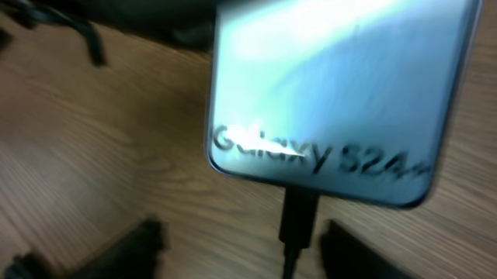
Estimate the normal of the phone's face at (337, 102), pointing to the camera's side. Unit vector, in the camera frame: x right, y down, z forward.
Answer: [-0.32, 0.17, -0.93]
